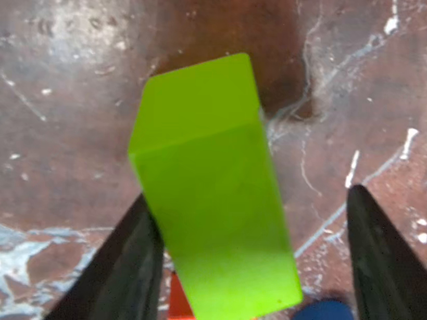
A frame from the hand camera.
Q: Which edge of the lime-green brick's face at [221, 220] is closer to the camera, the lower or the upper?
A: Upper
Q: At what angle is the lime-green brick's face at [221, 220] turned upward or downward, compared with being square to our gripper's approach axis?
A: Up by 7°
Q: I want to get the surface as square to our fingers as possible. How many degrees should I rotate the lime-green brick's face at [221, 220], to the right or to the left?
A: Turn it left by 6°
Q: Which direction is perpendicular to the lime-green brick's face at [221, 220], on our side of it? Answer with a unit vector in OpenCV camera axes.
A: x=0.00, y=0.66, z=-0.75
